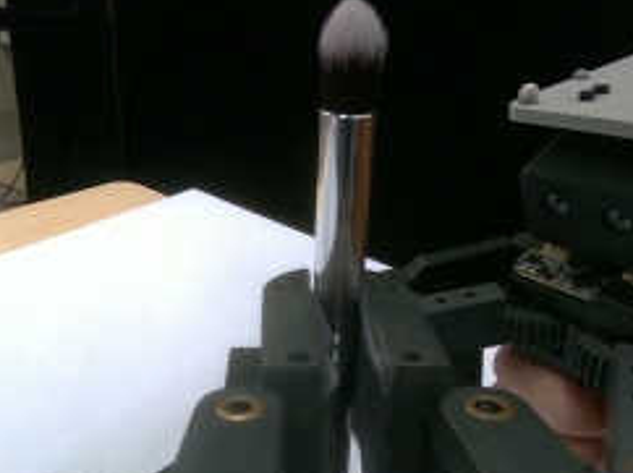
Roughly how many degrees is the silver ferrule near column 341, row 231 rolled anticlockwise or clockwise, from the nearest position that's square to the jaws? 1° clockwise
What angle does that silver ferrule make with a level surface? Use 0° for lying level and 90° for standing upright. 80°
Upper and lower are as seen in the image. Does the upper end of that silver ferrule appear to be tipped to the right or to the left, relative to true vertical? left
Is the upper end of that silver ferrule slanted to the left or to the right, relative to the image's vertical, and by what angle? 4° right
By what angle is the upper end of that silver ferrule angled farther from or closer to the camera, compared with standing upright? 4° farther
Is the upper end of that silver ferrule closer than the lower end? yes
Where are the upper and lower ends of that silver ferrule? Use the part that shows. column 349, row 112 and column 334, row 346
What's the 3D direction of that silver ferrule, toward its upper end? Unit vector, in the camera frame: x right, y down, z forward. [0.05, -0.95, -0.31]
